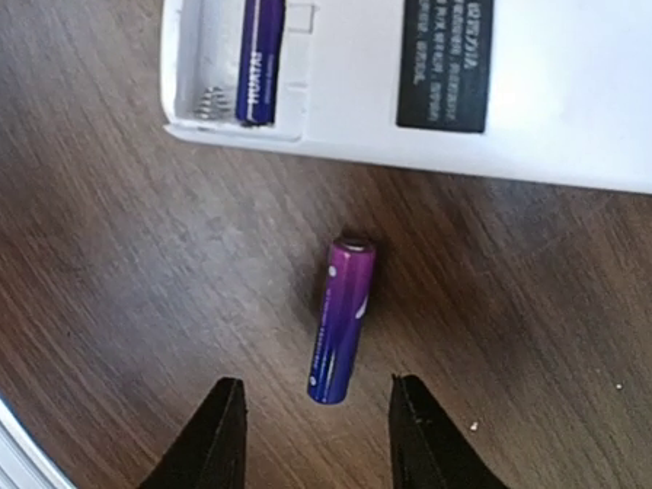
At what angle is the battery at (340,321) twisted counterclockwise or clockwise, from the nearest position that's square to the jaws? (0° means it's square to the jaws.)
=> 8° clockwise.
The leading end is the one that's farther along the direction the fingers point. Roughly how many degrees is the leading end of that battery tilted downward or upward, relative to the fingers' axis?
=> 75° upward.
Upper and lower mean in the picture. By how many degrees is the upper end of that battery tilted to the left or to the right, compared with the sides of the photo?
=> 9° to the right.
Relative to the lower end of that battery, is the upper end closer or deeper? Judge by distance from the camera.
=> Closer.
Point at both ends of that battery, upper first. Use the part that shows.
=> (353,239) and (327,404)
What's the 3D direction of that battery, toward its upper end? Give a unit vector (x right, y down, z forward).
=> (0.12, -0.93, -0.36)
